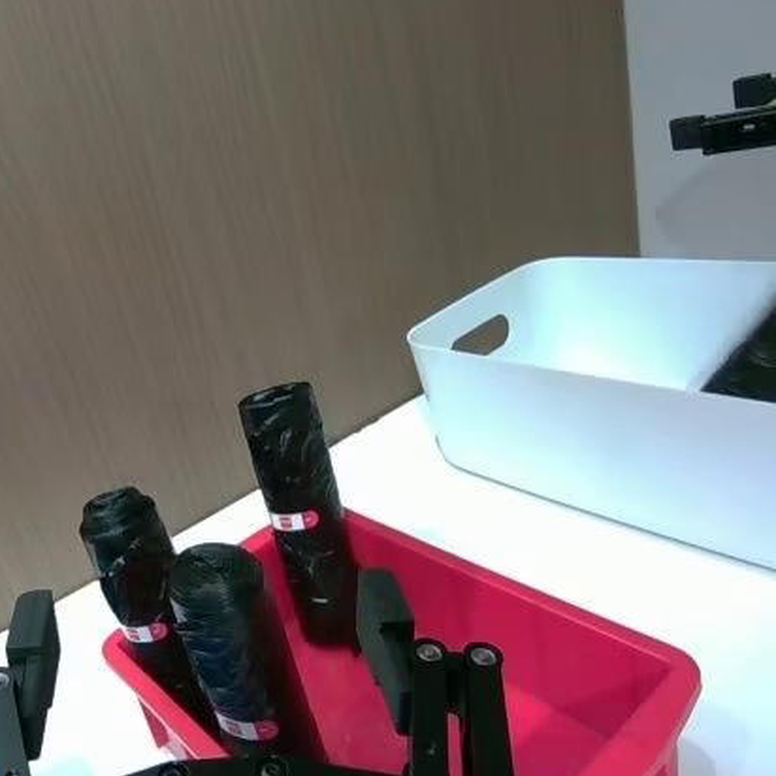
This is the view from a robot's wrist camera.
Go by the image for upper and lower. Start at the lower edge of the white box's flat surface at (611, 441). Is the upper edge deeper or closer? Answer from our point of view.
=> closer
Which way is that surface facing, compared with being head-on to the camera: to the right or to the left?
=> left
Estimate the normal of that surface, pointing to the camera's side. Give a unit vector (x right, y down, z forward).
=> x=-0.67, y=0.50, z=-0.55
